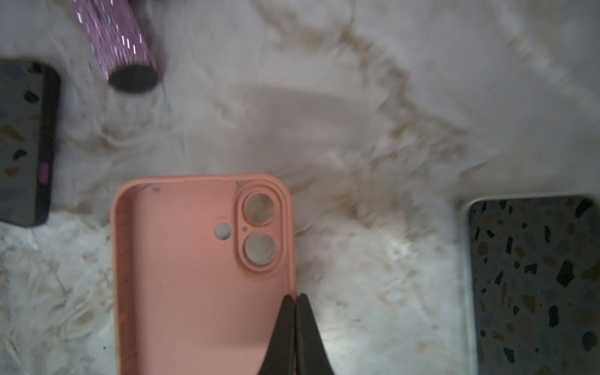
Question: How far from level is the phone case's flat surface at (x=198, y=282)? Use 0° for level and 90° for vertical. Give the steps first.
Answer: Normal (right, down, forward): x=0.06, y=0.02, z=-1.00
Up: x=-0.17, y=0.01, z=-0.99
Result: 13°

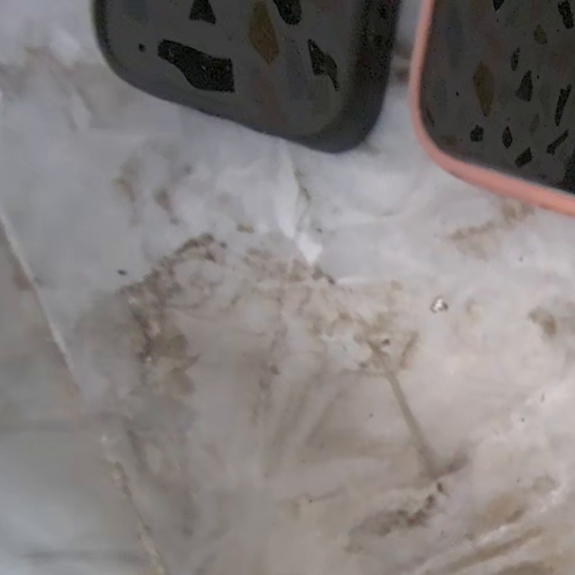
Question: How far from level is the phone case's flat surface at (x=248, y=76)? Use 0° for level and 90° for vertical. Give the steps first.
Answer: Normal (right, down, forward): x=-0.74, y=-0.08, z=-0.67
Up: x=-0.75, y=-0.10, z=-0.66
Result: 1°

